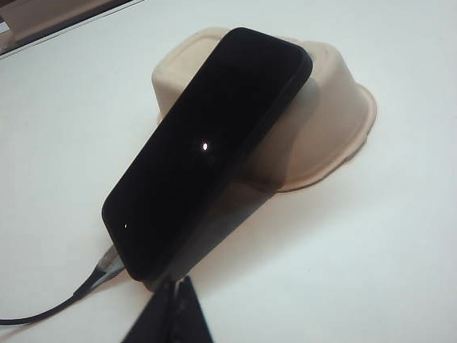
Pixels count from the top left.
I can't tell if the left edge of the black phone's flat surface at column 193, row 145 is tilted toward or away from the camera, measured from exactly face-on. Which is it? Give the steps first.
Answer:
Normal (right, down, forward): [-0.52, -0.33, -0.79]
Result: Away
